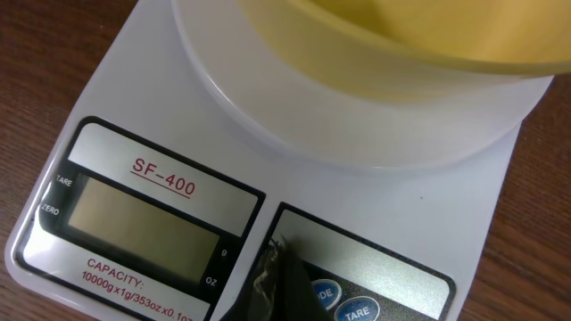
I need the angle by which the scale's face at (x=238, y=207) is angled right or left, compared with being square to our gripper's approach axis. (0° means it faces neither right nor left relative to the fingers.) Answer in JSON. {"direction": "right", "degrees": 2}
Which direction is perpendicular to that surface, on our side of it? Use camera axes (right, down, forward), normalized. [0.03, -0.07, -1.00]
